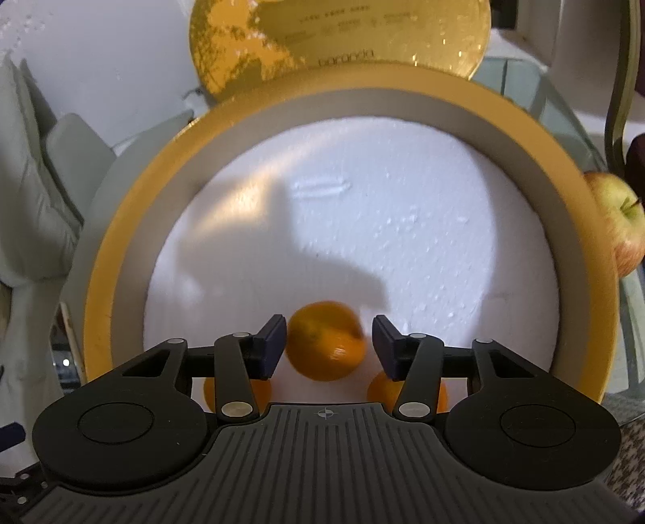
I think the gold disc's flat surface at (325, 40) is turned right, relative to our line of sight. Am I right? No.
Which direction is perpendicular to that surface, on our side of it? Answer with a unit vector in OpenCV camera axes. (-0.19, 0.33, -0.93)
